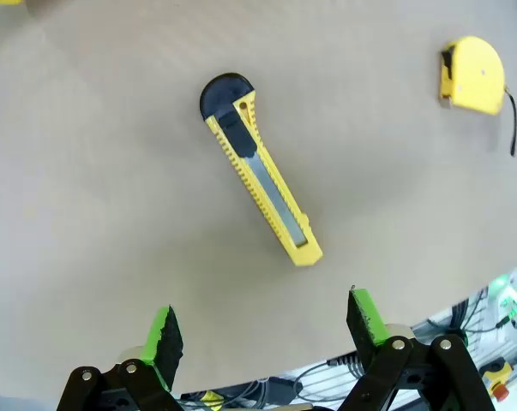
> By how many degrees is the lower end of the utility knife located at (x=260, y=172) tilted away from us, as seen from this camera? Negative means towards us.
16
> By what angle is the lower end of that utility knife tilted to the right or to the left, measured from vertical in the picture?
Right by 28 degrees.
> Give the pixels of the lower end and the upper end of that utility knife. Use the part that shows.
(x=308, y=266) and (x=210, y=80)
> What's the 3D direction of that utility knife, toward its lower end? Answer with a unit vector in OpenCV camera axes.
[0.45, 0.83, 0.33]
